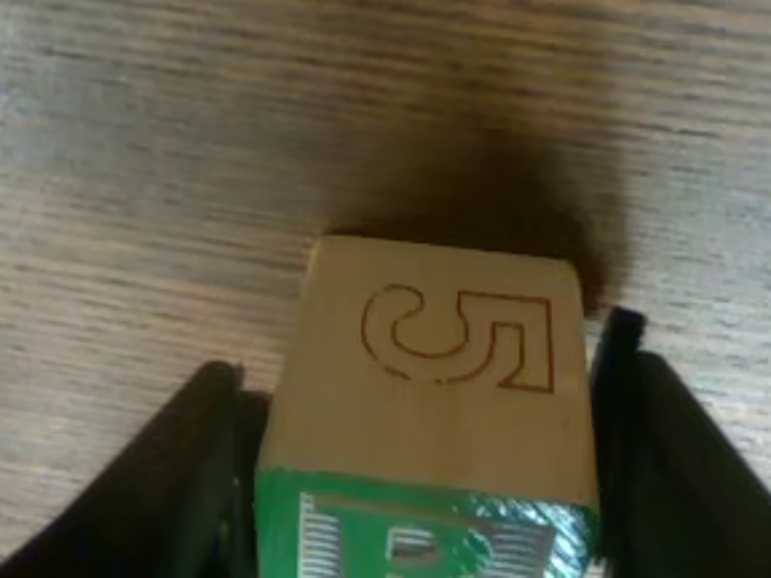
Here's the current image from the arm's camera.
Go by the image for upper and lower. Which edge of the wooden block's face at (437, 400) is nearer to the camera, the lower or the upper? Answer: lower
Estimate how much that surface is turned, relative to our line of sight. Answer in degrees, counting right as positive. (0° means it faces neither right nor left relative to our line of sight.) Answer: 5
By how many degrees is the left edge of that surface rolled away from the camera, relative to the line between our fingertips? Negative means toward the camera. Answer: -1
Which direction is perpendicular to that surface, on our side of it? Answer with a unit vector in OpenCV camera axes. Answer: (0.03, -0.64, -0.77)
